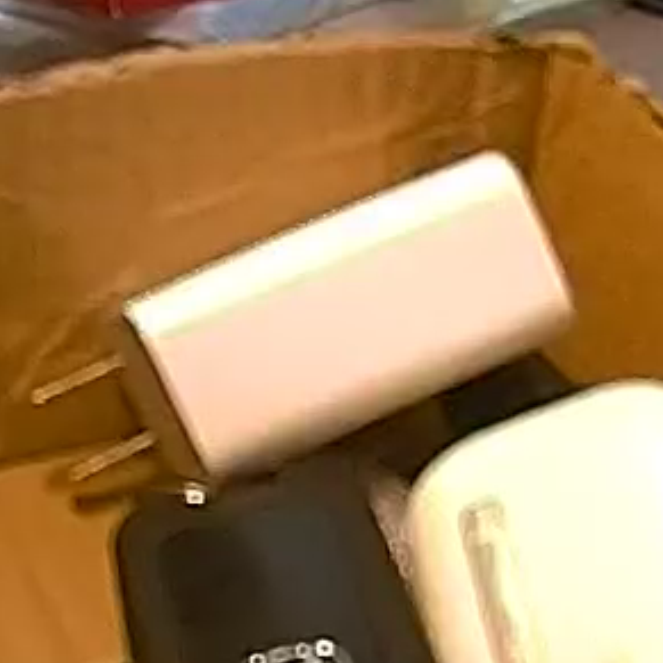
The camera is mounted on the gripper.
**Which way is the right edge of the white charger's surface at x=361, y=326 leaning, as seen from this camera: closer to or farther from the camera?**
farther from the camera

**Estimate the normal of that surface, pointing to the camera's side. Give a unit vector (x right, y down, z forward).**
[0.22, -0.03, -0.98]

